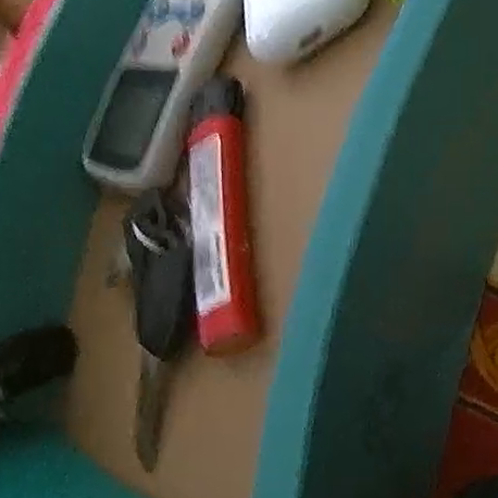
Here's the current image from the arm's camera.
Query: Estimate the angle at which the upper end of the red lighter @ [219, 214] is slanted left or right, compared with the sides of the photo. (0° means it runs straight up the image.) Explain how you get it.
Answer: Ends: upper [219, 75]; lower [233, 352]
Result: Left by 3°
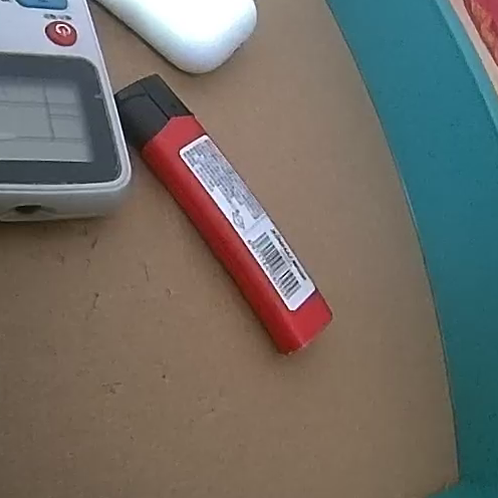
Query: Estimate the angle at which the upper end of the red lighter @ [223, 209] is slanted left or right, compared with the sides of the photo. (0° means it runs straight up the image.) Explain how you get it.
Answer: Ends: upper [126, 84]; lower [309, 342]
Result: Left by 35°
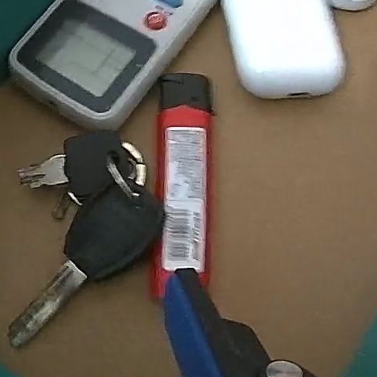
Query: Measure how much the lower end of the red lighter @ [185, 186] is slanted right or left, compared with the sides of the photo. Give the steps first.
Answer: Ends: lower [179, 300]; upper [187, 73]
Result: Left by 2°
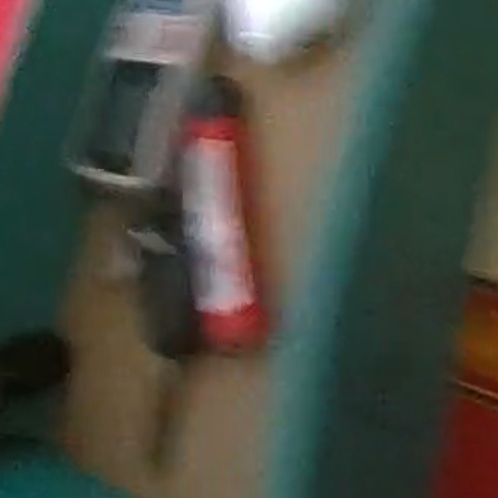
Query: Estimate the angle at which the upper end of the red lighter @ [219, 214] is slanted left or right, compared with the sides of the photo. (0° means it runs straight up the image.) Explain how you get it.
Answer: Ends: upper [213, 74]; lower [235, 352]
Result: Left by 5°
